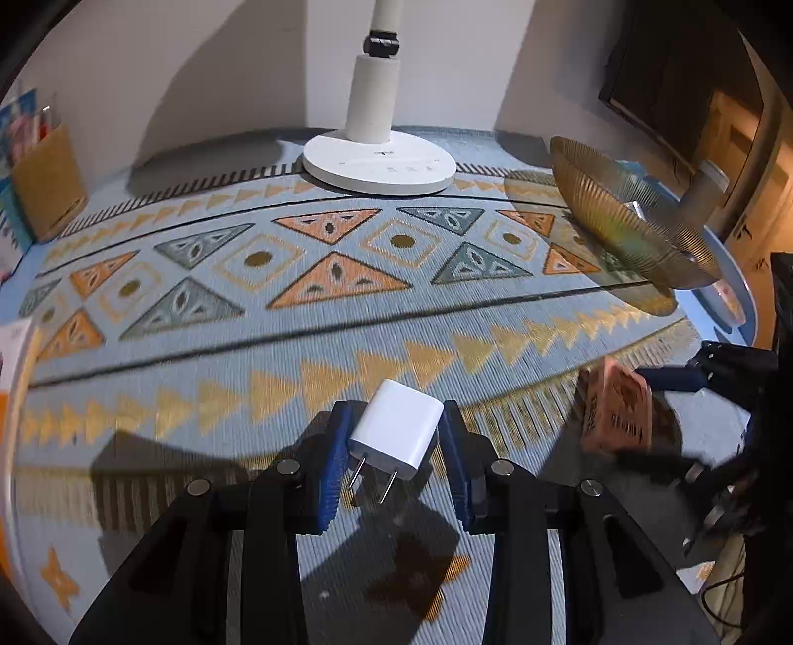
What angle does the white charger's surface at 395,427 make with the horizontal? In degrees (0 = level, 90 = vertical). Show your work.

Normal (right, down, forward): x=0.09, y=-0.59, z=-0.80
Up: x=0.16, y=-0.60, z=-0.78
Result: 4 degrees.

